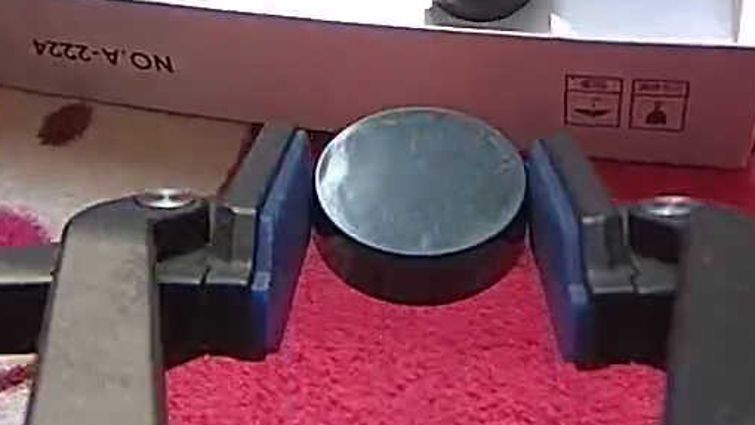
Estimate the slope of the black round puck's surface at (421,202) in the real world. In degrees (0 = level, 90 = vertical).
5 degrees
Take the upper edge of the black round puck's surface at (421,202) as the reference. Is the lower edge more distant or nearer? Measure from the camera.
nearer
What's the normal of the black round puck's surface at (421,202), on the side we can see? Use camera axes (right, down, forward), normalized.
(-0.02, -0.62, -0.78)
